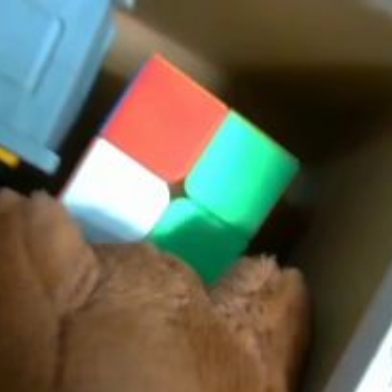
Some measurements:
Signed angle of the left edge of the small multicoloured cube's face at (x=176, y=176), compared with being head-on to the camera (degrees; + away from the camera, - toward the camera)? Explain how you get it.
Normal (right, down, forward): [0.20, 0.00, -0.98]
Result: -10
